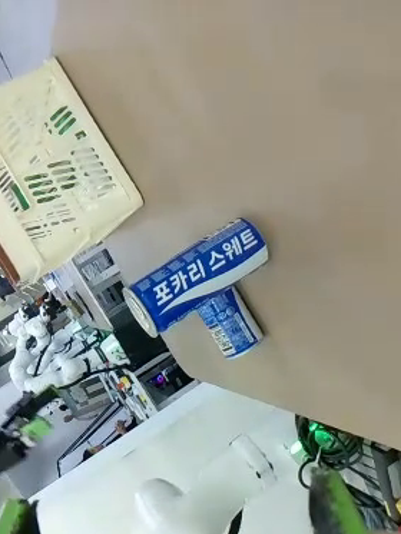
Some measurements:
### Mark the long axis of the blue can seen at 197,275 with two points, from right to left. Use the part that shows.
260,234 and 135,316

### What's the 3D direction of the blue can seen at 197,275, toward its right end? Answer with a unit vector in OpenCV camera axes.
(0.80, -0.52, 0.29)

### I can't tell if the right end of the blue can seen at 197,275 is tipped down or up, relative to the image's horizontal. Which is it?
Up.

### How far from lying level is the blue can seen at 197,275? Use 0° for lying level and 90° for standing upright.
88°.

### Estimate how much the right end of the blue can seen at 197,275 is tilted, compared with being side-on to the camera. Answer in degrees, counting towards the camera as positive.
-17

